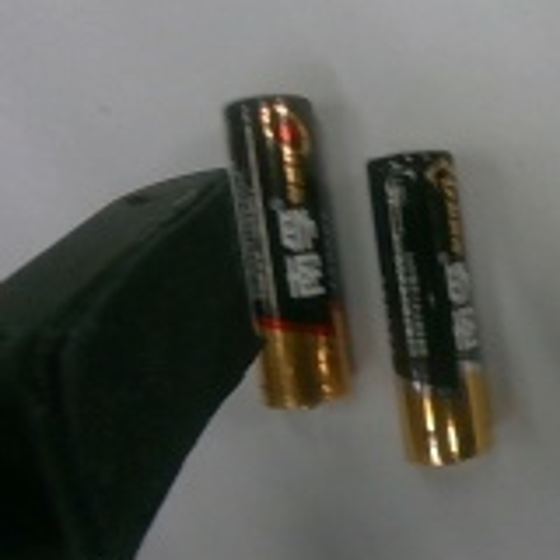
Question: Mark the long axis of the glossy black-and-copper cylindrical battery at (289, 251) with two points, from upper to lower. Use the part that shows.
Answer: (261, 96) and (317, 405)

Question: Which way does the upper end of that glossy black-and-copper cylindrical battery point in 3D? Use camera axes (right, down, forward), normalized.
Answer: (-0.18, -0.98, -0.01)

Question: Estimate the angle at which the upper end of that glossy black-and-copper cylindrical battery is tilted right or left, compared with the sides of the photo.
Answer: Left by 10°

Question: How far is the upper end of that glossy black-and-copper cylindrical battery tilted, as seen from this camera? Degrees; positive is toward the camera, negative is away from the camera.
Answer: -2

